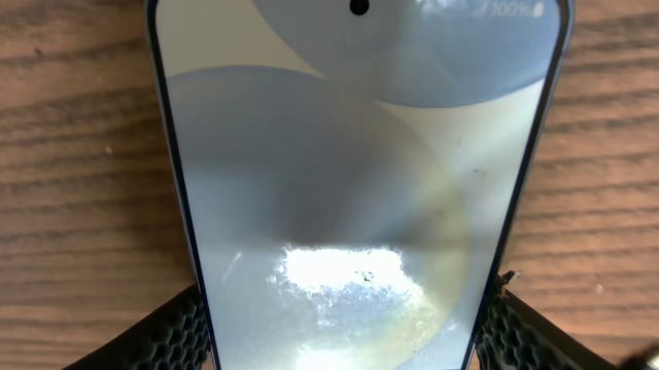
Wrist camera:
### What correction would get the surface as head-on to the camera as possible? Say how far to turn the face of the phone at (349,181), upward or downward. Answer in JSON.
{"turn": "up", "degrees": 24}

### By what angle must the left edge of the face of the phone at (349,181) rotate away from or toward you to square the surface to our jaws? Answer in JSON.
{"turn": "toward", "degrees": 1}

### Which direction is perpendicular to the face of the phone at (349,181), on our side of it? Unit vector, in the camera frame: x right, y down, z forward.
(-0.02, 0.41, -0.91)

